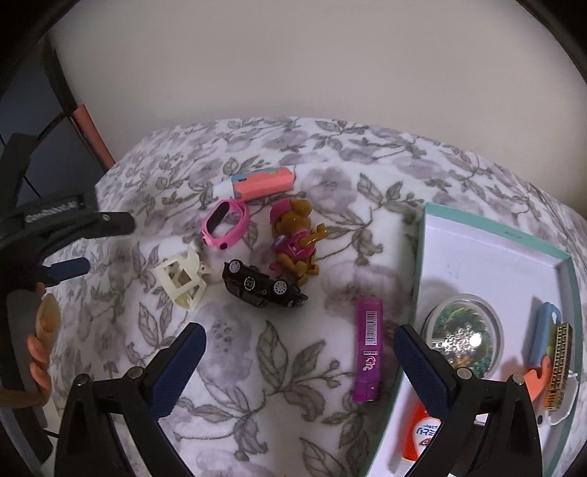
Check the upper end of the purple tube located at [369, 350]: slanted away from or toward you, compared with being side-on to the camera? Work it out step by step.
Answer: Ends: upper [370, 297]; lower [366, 402]
Axis, lower to upper (right, down, forward): x=0.13, y=-0.81, z=0.57
Result: away
